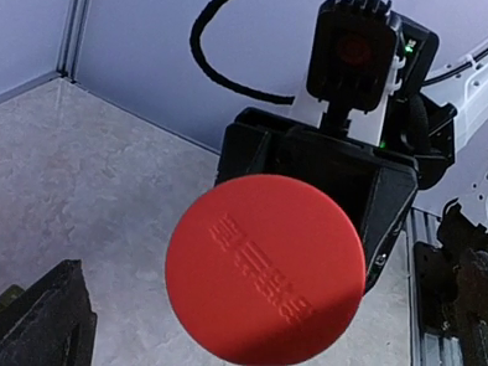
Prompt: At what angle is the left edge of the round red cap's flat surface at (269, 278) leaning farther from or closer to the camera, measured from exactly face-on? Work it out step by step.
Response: Normal (right, down, forward): (-0.17, -0.11, -0.98)
Result: farther from the camera by 7°

